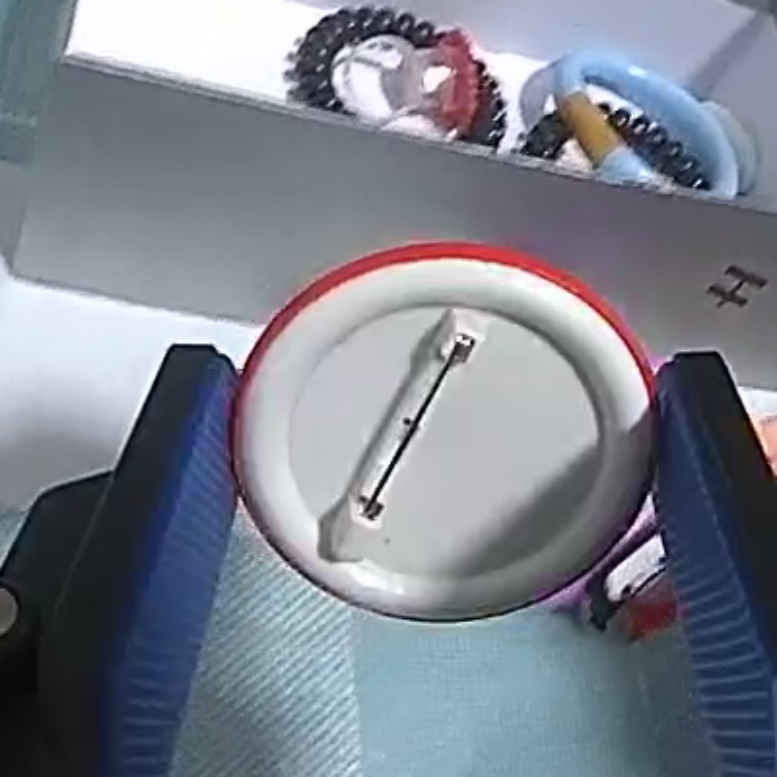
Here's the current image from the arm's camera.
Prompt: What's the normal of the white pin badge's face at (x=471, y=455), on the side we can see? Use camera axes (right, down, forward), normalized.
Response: (0.05, 0.27, -0.96)

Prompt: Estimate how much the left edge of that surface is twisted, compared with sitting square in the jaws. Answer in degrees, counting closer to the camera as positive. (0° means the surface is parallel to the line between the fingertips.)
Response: 4

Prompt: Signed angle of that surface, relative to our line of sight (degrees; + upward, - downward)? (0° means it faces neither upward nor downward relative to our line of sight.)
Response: -19

